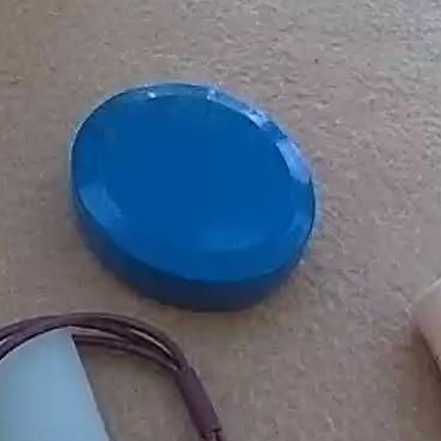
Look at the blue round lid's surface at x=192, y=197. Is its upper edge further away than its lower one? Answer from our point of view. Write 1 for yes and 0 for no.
1
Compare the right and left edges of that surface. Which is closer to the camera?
left
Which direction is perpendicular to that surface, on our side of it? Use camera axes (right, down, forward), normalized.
(0.17, -0.53, -0.83)
